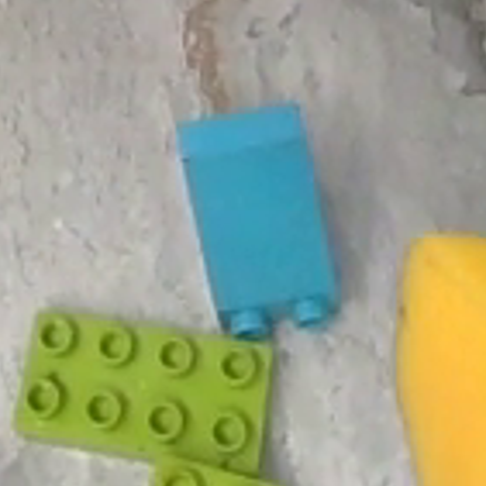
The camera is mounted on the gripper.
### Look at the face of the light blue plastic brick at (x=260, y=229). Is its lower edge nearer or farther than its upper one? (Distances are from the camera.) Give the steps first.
Normal (right, down, forward): [0.01, 0.44, -0.90]
Result: Farther

